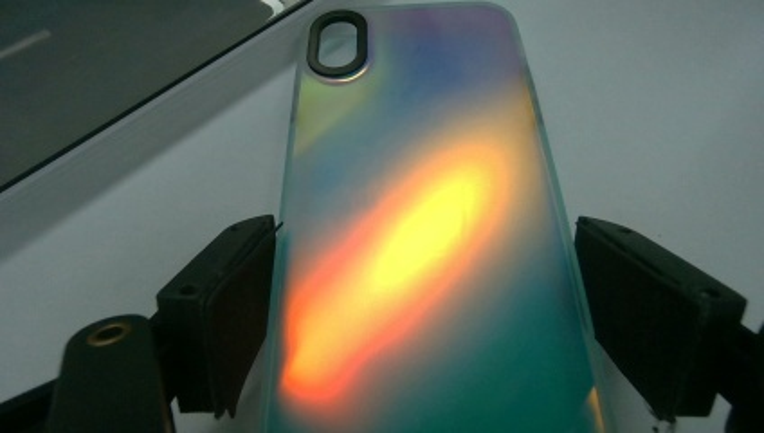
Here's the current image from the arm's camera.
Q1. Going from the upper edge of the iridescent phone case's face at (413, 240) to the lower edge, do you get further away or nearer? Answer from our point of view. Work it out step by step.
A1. Normal (right, down, forward): (-0.01, -0.43, -0.90)
Result: nearer

